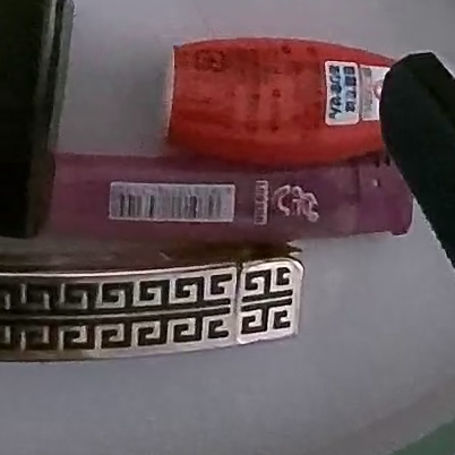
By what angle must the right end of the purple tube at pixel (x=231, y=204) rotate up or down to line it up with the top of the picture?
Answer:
Turn it up by 1 deg.
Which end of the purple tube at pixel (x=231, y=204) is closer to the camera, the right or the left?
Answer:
The left end.
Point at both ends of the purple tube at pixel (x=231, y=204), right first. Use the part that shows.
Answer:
(x=412, y=200) and (x=49, y=192)
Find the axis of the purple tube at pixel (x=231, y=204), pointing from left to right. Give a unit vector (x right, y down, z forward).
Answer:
(0.99, 0.05, 0.13)
